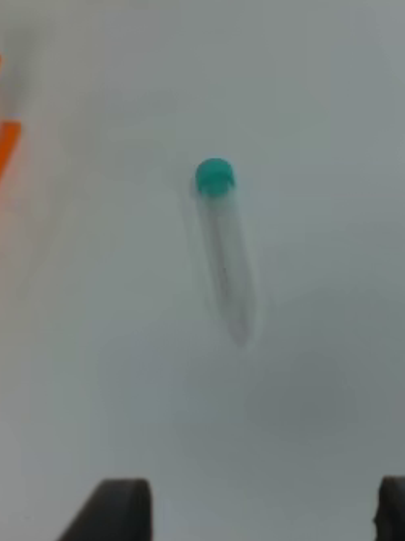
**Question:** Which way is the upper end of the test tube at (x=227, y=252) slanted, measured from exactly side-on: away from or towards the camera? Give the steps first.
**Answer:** Ends: upper (x=210, y=159); lower (x=244, y=344)
Axis, lower to upper (right, down, forward): x=-0.12, y=-0.76, z=0.64
Result: Away from the camera

